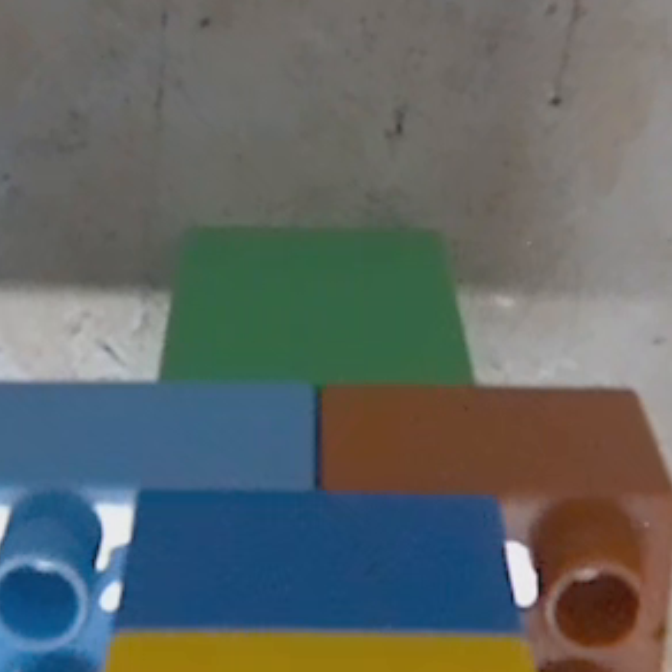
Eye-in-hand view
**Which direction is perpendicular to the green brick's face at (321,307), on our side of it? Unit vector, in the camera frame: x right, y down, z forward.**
x=0.02, y=-0.84, z=-0.54

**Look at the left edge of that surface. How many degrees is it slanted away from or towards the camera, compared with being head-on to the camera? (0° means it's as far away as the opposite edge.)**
Towards by 2 degrees.

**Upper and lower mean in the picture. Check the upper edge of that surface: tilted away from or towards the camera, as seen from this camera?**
Away.

